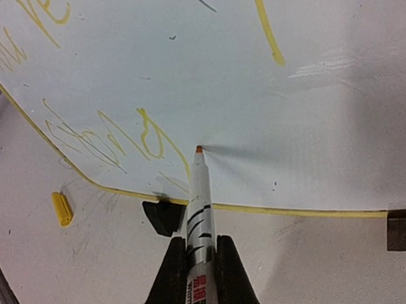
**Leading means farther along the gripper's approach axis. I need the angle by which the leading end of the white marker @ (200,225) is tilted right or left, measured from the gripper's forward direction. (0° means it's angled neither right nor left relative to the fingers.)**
0 degrees.

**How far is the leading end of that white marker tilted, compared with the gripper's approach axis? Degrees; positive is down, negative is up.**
0

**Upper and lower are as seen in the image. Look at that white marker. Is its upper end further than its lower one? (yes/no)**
Yes.

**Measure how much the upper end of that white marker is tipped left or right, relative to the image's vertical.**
0 degrees.

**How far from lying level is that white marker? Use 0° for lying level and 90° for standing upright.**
26 degrees.

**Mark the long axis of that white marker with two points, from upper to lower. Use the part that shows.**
(200,146) and (200,303)

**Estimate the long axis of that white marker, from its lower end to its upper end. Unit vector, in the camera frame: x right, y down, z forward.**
x=0.00, y=-0.60, z=0.80

